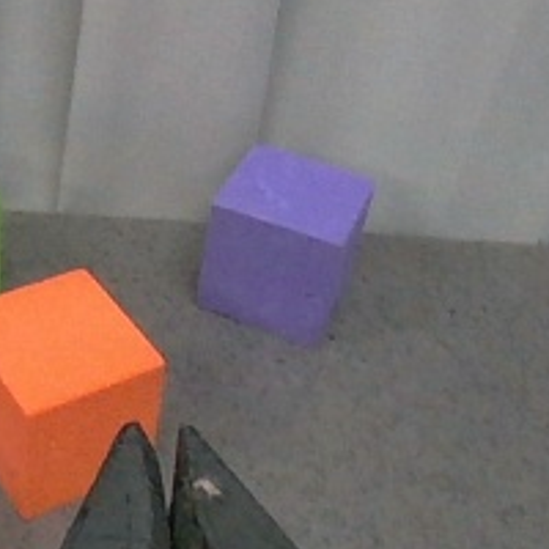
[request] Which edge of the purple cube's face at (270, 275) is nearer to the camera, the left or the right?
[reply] the right edge
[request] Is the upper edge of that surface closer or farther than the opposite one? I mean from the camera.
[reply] closer
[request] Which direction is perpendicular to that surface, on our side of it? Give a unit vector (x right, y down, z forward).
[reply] x=-0.35, y=0.51, z=-0.78
